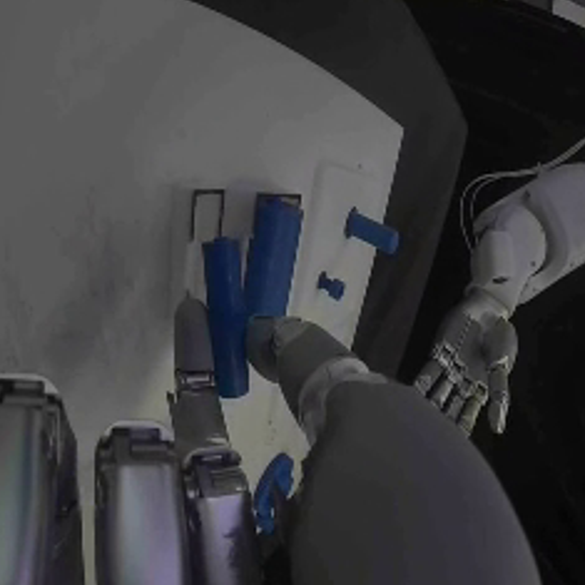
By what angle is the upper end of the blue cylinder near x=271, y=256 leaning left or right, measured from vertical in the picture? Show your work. Ends: upper x=283, y=195; lower x=260, y=317
Result: Right by 10°.
